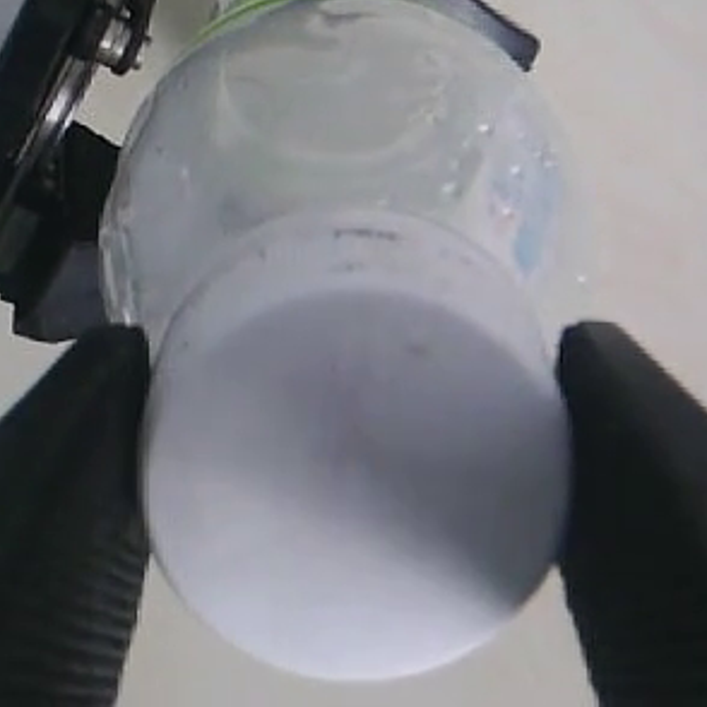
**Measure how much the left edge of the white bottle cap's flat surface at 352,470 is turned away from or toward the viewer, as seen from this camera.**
0°.

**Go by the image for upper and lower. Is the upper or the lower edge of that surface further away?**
Lower.

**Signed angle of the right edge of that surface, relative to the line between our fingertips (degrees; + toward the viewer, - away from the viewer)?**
2

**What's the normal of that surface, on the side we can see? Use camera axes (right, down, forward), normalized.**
(0.00, 0.31, -0.95)

